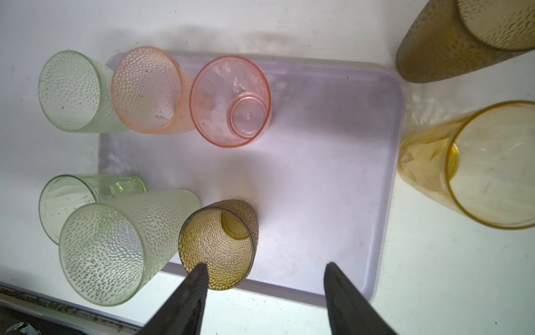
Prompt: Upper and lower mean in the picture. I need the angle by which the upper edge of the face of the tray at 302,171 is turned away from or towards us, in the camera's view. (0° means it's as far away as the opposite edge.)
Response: towards by 6 degrees

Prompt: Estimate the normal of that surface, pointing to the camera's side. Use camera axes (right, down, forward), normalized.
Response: x=-0.14, y=0.08, z=-0.99

